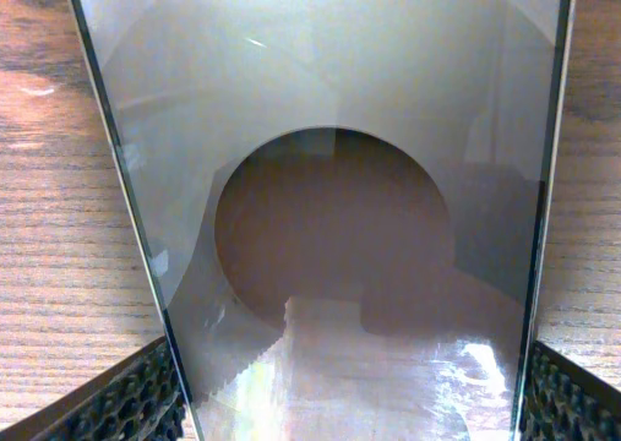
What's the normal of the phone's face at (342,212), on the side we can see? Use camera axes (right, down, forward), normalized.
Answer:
[-0.16, 0.37, -0.91]
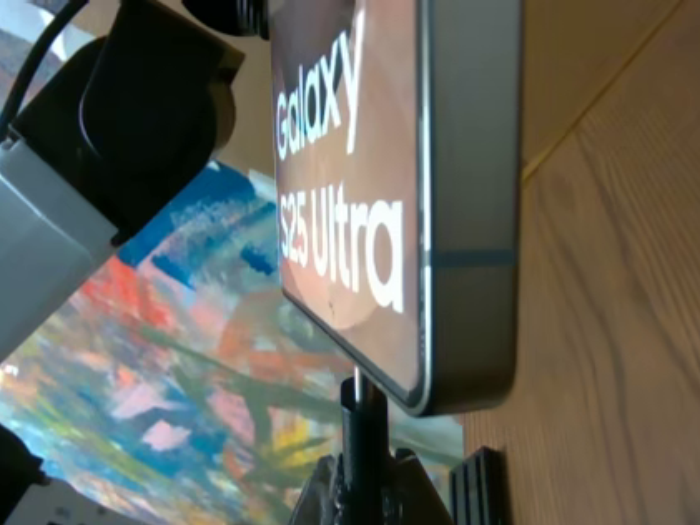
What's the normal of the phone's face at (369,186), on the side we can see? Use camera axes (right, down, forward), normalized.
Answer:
[-0.96, 0.04, -0.27]
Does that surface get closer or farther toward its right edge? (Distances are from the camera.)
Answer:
closer
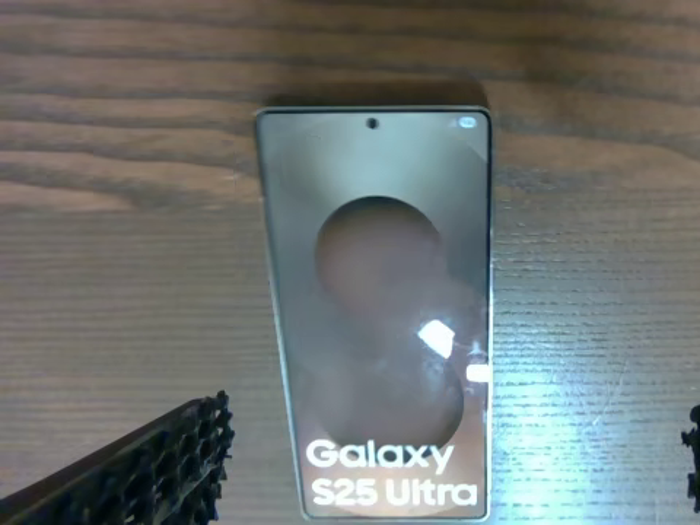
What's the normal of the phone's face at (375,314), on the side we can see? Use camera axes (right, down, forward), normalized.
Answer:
[-0.22, 0.28, -0.93]
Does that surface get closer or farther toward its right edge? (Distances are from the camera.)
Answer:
closer
